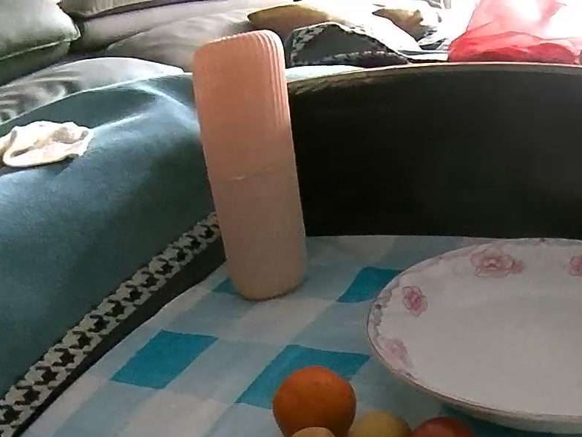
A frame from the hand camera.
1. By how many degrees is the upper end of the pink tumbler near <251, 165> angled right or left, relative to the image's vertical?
left by 7°
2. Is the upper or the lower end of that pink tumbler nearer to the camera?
the upper end
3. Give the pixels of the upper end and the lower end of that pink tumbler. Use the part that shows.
<239, 33> and <272, 298>
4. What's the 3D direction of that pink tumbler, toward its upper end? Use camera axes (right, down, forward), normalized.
x=-0.15, y=-0.95, z=-0.28
